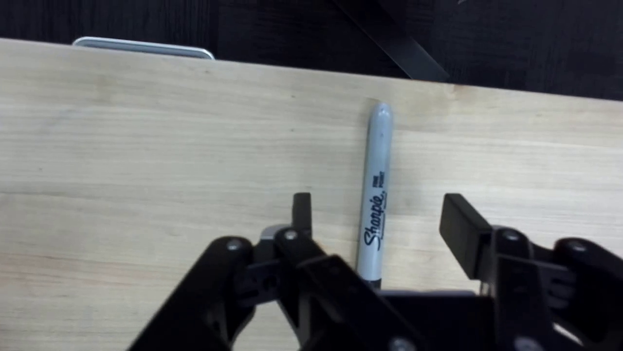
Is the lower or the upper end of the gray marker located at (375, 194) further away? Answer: Lower.
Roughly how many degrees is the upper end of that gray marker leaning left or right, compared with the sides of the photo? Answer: Right by 5°.
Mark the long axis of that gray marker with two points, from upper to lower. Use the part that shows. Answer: (382, 103) and (367, 286)
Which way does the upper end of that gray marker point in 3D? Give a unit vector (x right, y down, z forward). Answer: [0.06, -0.99, -0.09]
